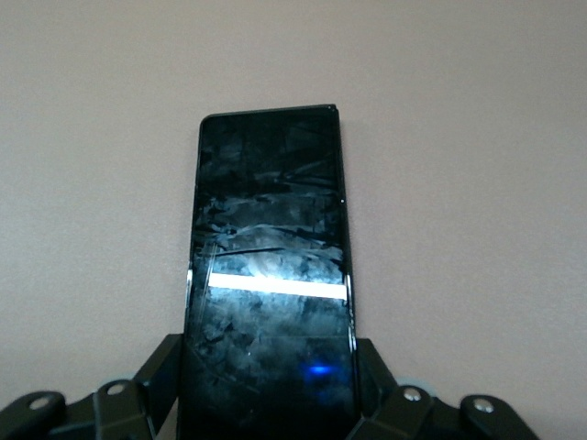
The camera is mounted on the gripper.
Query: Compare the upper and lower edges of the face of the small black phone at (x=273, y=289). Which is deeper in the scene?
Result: The upper edge.
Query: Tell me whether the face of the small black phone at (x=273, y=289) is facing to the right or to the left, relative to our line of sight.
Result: To the left.
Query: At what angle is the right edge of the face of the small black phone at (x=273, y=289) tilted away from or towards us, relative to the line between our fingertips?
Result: Towards us by 5 deg.
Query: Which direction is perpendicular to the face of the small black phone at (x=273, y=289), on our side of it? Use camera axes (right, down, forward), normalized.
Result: [-0.10, -0.33, -0.94]
